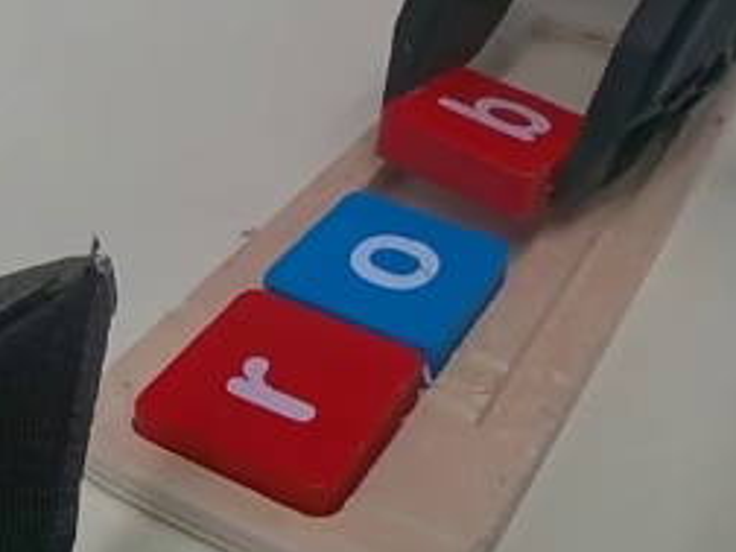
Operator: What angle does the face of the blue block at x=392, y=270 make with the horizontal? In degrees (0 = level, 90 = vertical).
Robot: 1°
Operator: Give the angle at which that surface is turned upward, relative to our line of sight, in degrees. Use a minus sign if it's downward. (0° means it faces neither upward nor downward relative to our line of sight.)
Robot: 52
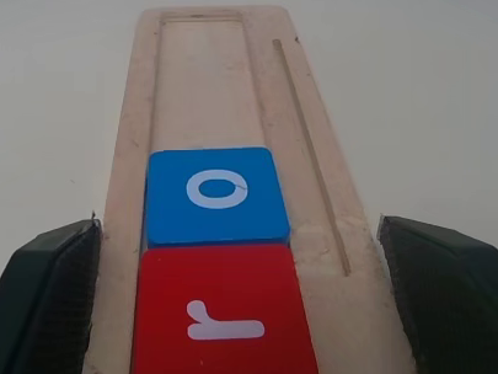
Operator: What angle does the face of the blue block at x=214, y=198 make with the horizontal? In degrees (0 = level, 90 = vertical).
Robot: 1°
